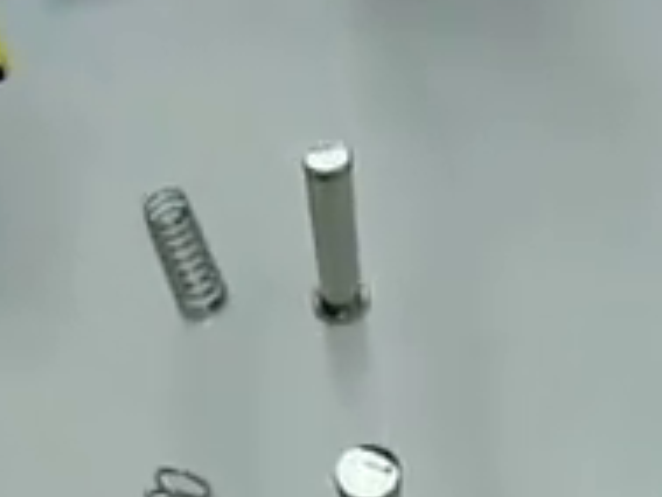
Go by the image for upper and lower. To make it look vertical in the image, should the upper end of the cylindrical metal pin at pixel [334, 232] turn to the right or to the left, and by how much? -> Turn it right by 4 degrees.
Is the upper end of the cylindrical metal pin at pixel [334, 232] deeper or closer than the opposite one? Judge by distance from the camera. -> Closer.
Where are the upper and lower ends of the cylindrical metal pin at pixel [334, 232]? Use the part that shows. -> [328, 144] and [340, 320]
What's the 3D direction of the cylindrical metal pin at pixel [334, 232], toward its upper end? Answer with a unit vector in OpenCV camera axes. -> (-0.06, -0.67, -0.74)
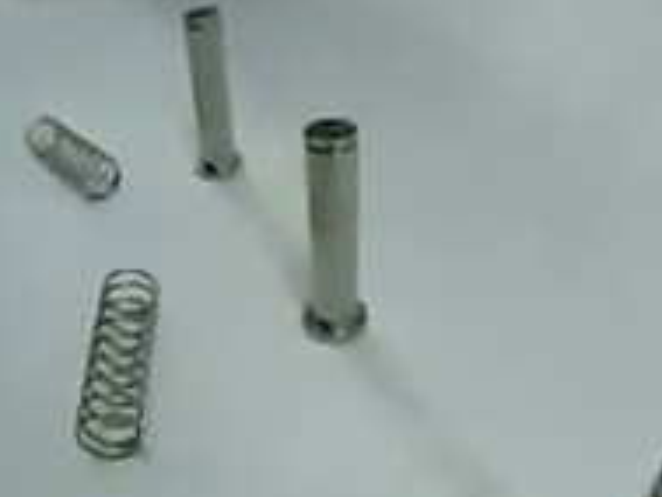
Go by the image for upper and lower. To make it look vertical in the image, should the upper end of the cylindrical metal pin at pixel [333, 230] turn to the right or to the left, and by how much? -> 0 degrees.
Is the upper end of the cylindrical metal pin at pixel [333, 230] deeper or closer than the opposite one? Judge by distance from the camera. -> Closer.
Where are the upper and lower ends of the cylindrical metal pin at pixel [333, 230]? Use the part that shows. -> [333, 120] and [334, 341]
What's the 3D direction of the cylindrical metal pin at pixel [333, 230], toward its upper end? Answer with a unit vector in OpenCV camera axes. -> (-0.01, -0.78, -0.63)
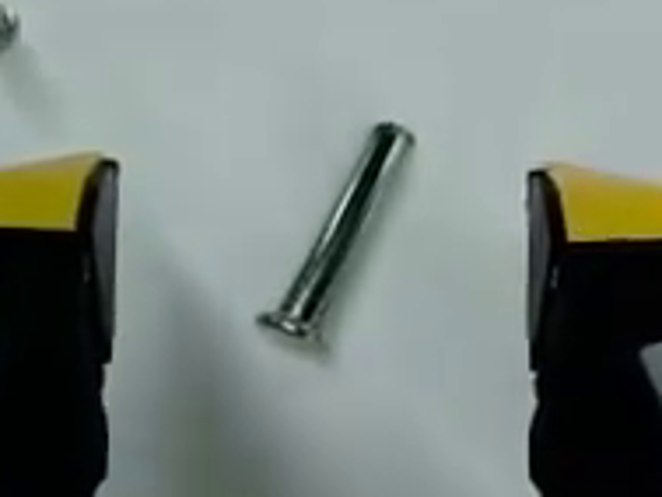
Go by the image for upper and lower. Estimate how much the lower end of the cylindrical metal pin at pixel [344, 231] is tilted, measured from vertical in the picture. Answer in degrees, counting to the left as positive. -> 28
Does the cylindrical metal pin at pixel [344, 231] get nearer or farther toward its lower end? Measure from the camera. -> Nearer.
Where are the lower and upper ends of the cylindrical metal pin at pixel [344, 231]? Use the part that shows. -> [286, 336] and [398, 124]
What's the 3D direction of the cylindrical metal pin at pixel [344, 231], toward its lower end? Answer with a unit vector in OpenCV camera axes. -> (-0.44, 0.86, -0.26)
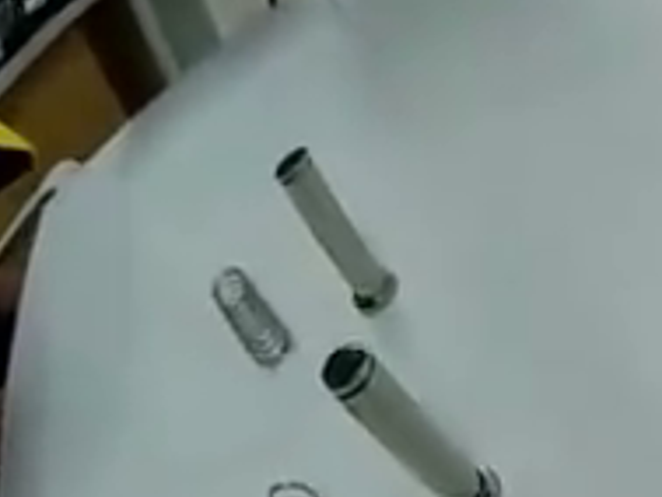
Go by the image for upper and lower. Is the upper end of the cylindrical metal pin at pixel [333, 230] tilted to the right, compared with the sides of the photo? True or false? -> False.
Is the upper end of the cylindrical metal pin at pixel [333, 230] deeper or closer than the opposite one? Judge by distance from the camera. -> Closer.
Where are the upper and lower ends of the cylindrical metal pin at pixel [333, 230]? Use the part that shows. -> [286, 155] and [385, 303]
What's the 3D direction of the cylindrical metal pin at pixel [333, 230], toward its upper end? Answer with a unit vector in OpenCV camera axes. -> (-0.52, -0.65, -0.55)
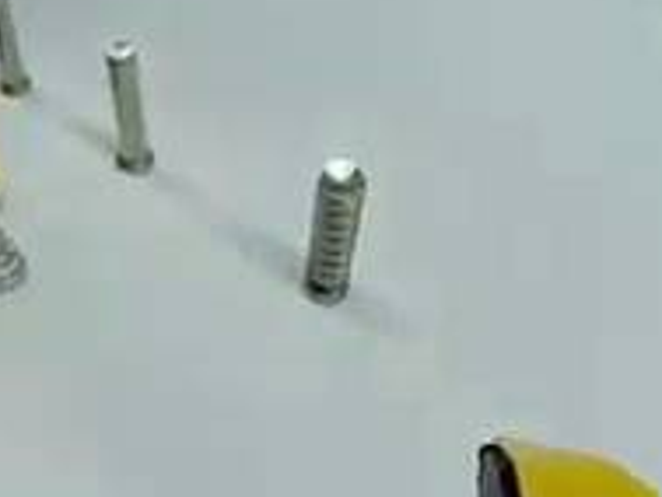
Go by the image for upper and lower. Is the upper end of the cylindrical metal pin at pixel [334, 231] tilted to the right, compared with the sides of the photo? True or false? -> True.
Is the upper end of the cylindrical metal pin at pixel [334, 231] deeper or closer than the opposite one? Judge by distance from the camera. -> Closer.
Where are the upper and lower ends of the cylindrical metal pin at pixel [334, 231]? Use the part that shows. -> [345, 159] and [323, 303]
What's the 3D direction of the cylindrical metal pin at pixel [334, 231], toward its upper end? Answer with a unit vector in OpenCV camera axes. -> (0.10, -0.68, -0.73)
